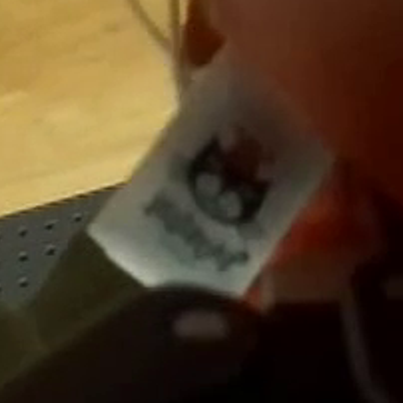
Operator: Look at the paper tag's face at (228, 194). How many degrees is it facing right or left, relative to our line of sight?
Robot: Left by 21 degrees
